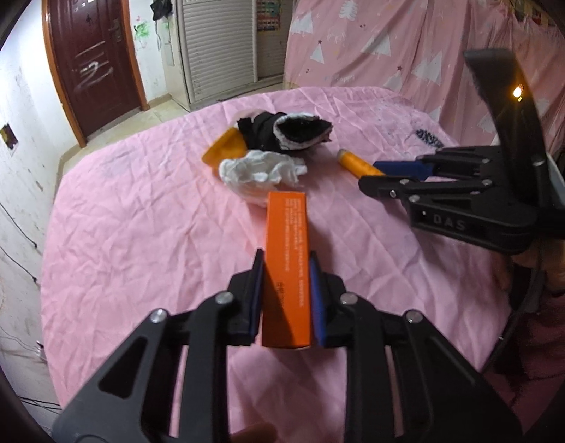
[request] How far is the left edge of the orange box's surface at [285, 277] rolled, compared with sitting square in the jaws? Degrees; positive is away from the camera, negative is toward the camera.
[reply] -2
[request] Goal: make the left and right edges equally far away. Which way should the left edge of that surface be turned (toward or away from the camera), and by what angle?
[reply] turn it 2° away from the camera
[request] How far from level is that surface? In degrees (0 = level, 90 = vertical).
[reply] 1°
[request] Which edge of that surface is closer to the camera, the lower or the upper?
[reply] lower
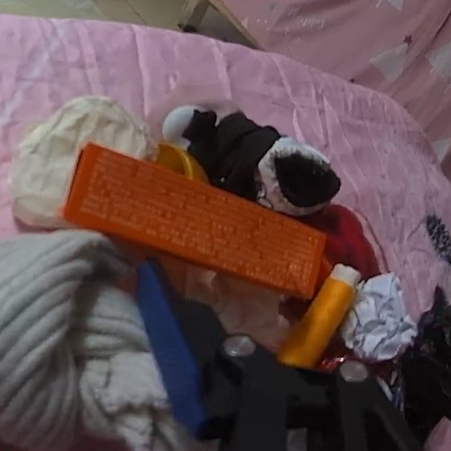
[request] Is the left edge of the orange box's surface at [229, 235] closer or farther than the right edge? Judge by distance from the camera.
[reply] closer
